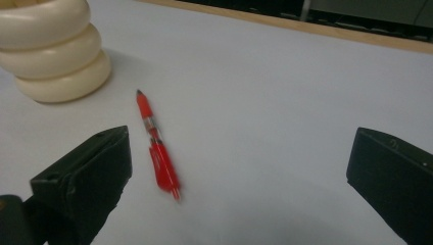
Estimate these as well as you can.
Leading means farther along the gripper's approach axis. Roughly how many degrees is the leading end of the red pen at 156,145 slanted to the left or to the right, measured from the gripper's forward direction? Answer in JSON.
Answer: {"direction": "left", "degrees": 26}
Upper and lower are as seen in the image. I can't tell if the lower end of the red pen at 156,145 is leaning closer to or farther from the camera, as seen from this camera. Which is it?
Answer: Closer.
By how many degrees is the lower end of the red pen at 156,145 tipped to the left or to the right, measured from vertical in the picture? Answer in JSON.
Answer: {"direction": "right", "degrees": 17}
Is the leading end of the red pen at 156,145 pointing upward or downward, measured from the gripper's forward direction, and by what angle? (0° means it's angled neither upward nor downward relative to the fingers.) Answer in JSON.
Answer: {"direction": "up", "degrees": 28}
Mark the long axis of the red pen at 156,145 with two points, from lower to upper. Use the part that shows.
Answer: 174,201 and 140,89
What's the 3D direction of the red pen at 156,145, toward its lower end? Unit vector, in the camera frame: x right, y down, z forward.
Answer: [0.39, 0.66, -0.64]
